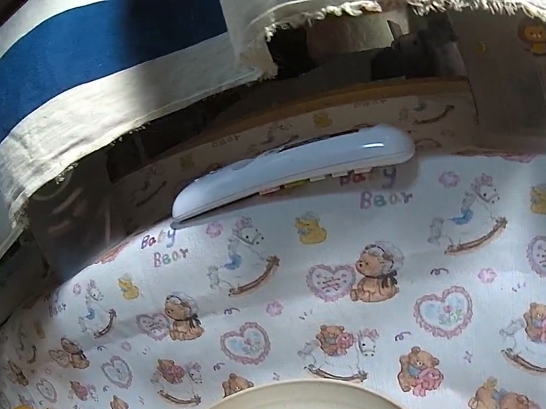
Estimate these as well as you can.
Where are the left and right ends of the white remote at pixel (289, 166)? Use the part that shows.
(170, 209) and (413, 141)
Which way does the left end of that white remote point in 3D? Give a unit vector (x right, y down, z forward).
x=-0.89, y=0.23, z=0.41
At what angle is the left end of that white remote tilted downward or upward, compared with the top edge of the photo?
down by 16 deg
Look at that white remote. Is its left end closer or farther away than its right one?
farther away
